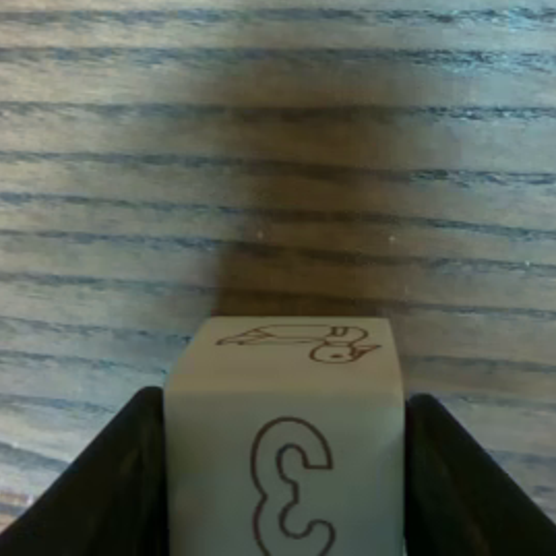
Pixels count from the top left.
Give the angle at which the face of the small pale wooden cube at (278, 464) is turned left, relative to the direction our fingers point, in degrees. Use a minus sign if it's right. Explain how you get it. Normal (right, down, forward): x=-0.07, y=0.13, z=-0.99
Fingers: x=0.04, y=-0.54, z=0.84
Result: 1
